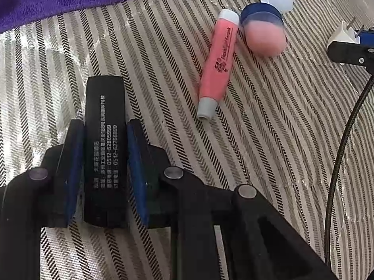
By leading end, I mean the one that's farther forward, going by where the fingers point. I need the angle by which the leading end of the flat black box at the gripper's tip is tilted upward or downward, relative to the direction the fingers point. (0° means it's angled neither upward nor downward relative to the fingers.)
up by 41 degrees

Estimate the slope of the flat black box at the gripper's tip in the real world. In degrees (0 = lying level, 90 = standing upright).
3 degrees

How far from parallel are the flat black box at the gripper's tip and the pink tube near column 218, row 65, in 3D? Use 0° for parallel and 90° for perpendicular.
27 degrees

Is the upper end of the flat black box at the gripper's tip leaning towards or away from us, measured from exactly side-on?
away

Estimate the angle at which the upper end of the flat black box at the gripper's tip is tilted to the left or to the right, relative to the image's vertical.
0 degrees

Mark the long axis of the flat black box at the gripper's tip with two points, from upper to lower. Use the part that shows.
column 104, row 75 and column 104, row 229

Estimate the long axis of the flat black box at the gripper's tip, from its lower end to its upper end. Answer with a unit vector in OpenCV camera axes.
x=-0.14, y=-0.96, z=0.25

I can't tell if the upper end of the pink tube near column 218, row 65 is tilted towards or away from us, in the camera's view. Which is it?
away

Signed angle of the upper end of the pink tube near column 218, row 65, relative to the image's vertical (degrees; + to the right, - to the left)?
14

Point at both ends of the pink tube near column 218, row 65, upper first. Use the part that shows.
column 230, row 9 and column 202, row 119

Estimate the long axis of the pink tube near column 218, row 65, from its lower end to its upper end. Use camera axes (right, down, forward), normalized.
x=0.32, y=-0.90, z=0.31

